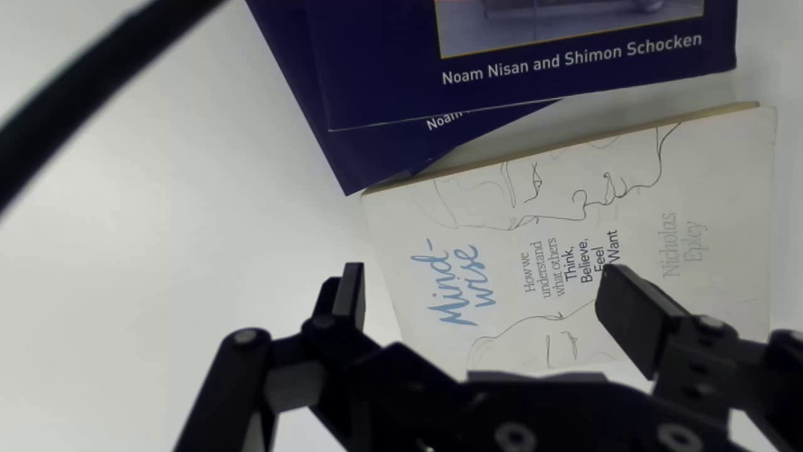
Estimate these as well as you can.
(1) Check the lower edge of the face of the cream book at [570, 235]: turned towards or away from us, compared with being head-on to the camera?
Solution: Away.
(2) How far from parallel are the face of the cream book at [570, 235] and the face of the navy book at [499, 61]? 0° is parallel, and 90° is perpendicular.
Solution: 2 degrees.
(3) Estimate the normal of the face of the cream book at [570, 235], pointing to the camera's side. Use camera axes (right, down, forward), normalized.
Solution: [-0.12, 0.34, -0.93]
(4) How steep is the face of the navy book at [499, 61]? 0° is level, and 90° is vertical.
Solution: 1 degree.
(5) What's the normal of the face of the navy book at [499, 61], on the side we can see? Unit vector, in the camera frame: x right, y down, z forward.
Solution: [-0.11, 0.31, -0.94]
